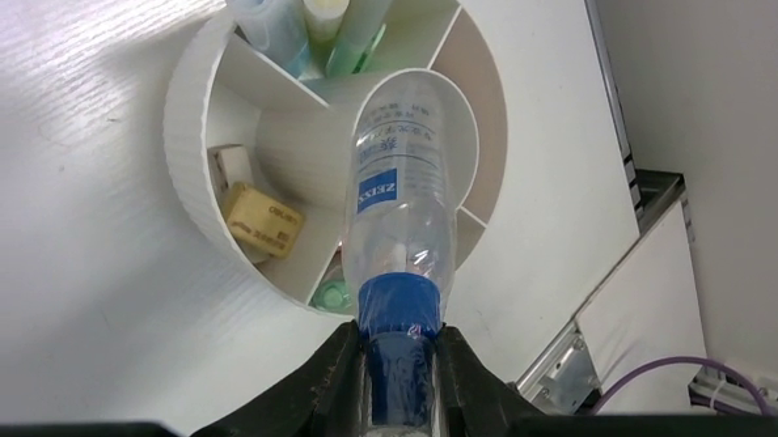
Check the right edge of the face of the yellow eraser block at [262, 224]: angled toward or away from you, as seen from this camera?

away from me

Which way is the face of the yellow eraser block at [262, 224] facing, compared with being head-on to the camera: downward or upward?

downward

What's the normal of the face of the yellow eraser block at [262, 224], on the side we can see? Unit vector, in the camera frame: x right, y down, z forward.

(0.56, 0.14, -0.82)

